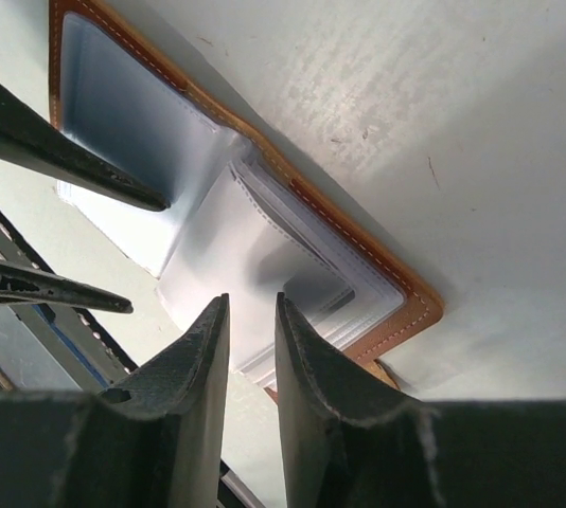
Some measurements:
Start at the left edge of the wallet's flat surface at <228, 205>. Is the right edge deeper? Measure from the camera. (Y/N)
N
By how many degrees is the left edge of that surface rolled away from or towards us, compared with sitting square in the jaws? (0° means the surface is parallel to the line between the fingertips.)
Away from us by 36 degrees.
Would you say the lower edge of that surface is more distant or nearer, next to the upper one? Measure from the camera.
More distant.
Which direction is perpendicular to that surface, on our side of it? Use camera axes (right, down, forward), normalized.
(-0.55, 0.46, -0.69)
